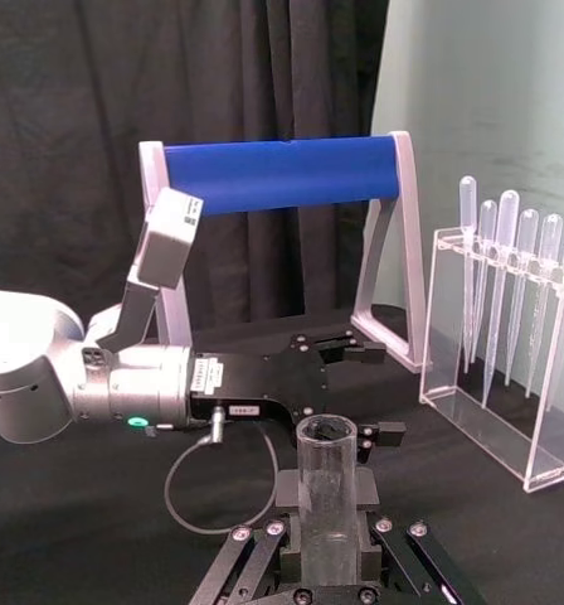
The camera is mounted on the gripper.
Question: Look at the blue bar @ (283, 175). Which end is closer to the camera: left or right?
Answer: Left.

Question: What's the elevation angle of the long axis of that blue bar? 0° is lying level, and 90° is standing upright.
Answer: 2°.

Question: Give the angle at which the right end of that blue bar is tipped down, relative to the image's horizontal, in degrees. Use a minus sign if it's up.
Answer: -2

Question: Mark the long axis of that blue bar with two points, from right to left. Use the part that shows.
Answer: (398, 170) and (168, 180)

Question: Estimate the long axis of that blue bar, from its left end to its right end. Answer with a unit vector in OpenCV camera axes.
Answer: x=0.93, y=-0.13, z=0.35

